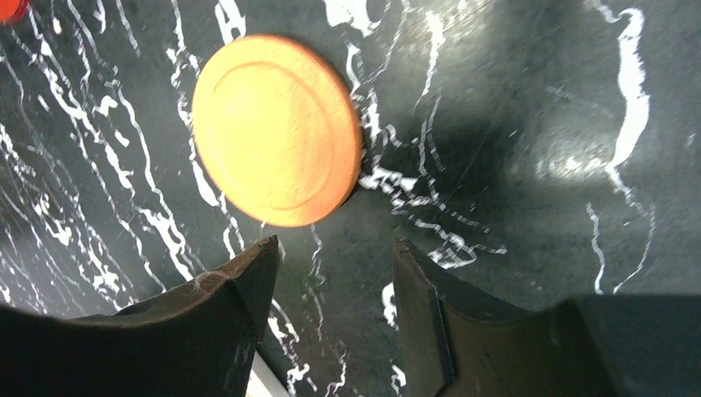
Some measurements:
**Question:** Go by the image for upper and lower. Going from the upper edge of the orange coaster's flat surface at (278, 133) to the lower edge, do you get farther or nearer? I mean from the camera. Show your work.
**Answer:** Normal (right, down, forward): (-0.38, 0.39, -0.84)
Result: farther

